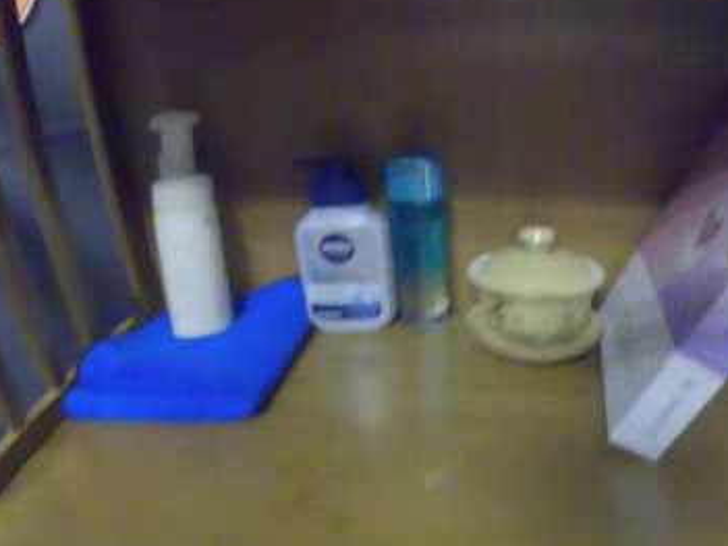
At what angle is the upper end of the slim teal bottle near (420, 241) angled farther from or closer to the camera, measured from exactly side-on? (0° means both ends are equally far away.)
Closer to the camera by 27 deg
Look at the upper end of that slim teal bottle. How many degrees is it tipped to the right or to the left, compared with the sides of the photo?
To the left by 5 deg
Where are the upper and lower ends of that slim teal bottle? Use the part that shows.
(412, 155) and (428, 329)
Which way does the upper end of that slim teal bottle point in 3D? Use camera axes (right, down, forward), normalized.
x=-0.12, y=-0.87, z=-0.49
